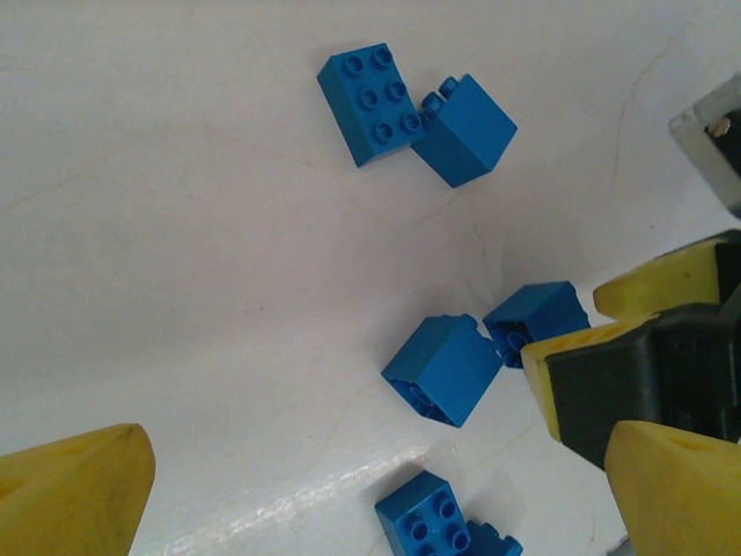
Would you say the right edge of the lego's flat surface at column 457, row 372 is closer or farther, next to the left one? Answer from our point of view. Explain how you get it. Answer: Normal (right, down, forward): (0.45, -0.10, -0.89)
Result: Farther
